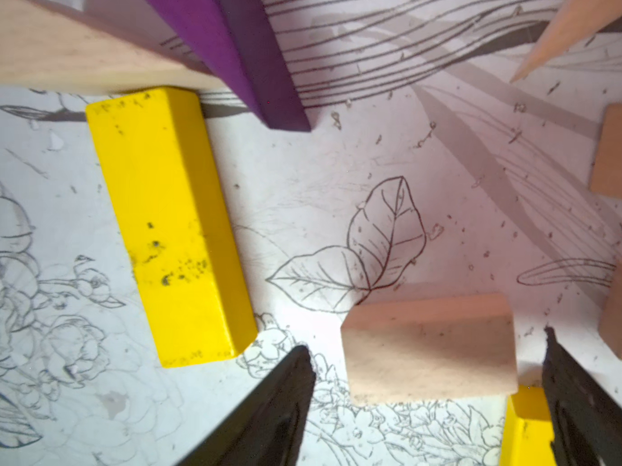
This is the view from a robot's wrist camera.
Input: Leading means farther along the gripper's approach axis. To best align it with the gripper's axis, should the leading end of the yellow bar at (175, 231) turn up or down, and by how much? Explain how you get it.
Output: Ends: upper (140, 87); lower (208, 369)
Axis, lower to upper (right, down, forward): [-0.21, -0.96, -0.18]
Fingers: [0.31, -0.55, 0.77]
Result: turn it 71 deg down
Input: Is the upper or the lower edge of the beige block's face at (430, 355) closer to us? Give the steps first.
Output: Normal (right, down, forward): [-0.38, 0.26, -0.88]
Result: upper
